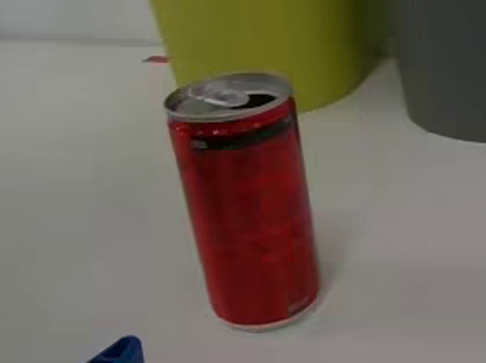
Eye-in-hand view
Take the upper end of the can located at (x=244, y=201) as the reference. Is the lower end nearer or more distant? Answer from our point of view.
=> more distant
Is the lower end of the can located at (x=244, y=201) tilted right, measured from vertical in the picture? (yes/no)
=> yes
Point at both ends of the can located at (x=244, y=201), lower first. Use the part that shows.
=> (x=271, y=326) and (x=218, y=76)
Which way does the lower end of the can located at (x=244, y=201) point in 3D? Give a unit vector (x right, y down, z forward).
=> [0.19, 0.90, 0.40]
